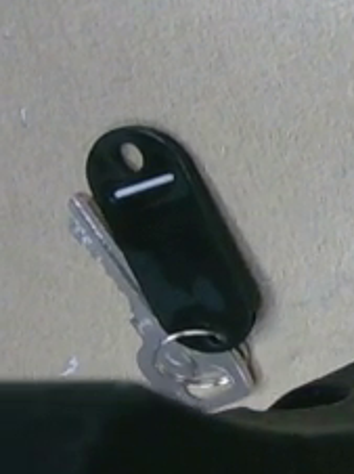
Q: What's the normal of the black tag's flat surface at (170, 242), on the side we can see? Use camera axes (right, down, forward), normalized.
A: [-0.58, 0.34, -0.74]
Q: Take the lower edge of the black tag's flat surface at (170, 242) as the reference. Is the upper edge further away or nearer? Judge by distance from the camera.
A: nearer
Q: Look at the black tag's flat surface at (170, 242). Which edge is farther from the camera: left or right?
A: left
